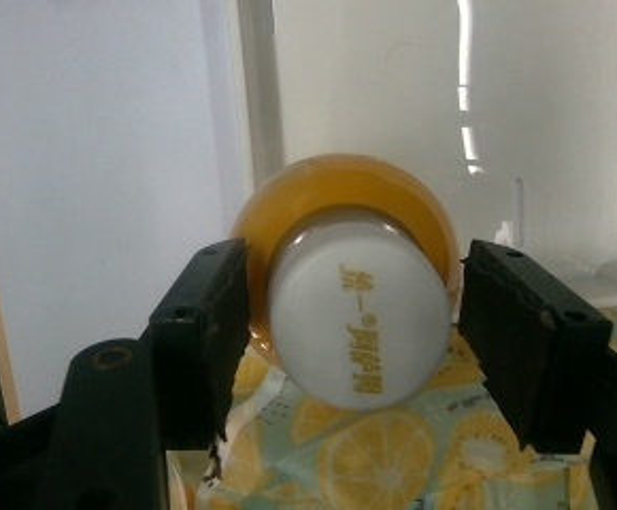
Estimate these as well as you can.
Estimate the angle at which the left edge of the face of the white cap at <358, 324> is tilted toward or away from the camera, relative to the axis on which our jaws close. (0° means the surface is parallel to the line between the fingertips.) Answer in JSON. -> {"direction": "away", "degrees": 2}
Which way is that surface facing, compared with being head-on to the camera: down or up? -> down
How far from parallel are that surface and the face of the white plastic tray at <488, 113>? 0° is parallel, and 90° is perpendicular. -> 5 deg
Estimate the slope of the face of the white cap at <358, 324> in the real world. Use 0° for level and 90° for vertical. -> 4 deg
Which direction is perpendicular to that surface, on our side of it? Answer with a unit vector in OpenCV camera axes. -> (-0.03, 0.23, -0.97)
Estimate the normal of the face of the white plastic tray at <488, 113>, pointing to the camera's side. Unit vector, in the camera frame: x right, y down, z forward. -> (0.00, 0.14, -0.99)
